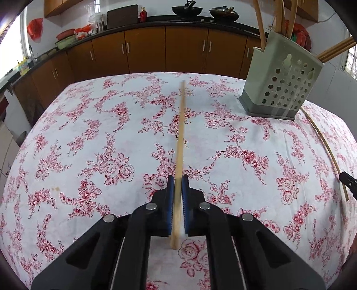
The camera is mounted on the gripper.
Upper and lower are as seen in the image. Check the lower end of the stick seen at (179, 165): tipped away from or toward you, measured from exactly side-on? toward me
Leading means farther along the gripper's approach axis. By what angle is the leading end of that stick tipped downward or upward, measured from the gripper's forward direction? 36° upward
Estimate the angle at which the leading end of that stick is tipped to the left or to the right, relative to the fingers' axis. 4° to the right
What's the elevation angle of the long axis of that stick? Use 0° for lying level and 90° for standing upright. 1°
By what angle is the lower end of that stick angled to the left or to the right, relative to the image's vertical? 3° to the left
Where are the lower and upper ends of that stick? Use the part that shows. (174, 249) and (183, 81)
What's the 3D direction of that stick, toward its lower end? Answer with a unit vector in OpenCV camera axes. [-0.05, 0.77, -0.63]
